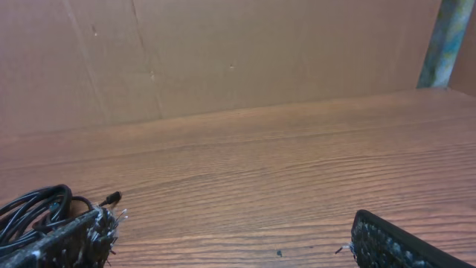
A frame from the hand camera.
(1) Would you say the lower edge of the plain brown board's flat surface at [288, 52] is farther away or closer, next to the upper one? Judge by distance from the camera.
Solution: farther away
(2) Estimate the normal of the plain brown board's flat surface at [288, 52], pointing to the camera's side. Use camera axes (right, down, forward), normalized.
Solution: (0.05, 0.48, -0.88)
